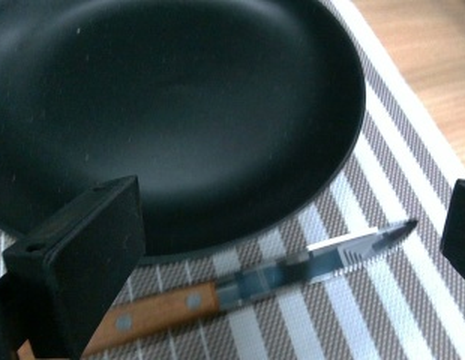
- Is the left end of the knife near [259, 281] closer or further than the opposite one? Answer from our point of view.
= closer
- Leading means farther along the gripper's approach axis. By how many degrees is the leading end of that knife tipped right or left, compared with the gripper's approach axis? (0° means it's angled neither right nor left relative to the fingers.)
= 68° right
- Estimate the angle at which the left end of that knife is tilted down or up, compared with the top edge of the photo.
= 19° down
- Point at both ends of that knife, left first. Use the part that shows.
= [82, 340] and [419, 227]
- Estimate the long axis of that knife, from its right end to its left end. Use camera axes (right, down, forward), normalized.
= x=-0.95, y=0.22, z=-0.23
